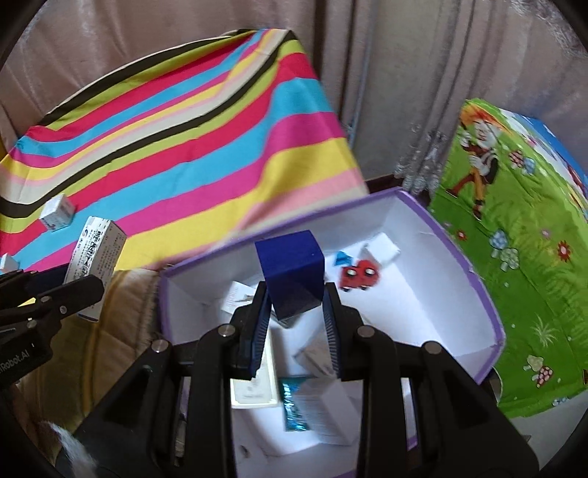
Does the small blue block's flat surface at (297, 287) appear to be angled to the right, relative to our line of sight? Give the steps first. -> Normal (right, down, forward): x=0.32, y=0.69, z=-0.65
Result: Yes
